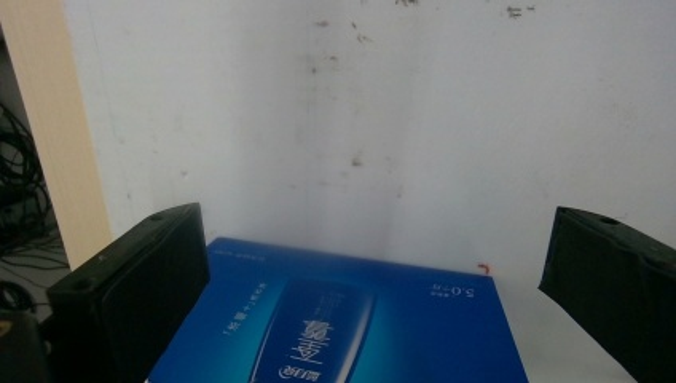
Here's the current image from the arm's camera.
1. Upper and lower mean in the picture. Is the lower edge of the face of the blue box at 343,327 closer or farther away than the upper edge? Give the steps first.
Normal (right, down, forward): [0.06, -0.94, -0.35]
Result: Closer
